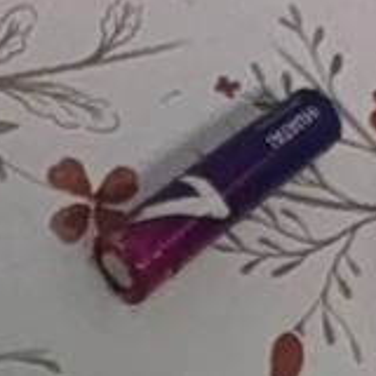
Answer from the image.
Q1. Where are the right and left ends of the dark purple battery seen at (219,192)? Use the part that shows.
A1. (331,102) and (110,285)

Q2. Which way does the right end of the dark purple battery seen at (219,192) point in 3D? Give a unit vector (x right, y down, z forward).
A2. x=0.67, y=-0.56, z=0.49

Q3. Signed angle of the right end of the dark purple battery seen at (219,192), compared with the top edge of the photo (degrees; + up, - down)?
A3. 40

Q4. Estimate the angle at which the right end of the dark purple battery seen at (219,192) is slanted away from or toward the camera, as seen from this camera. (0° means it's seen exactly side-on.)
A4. 32° away

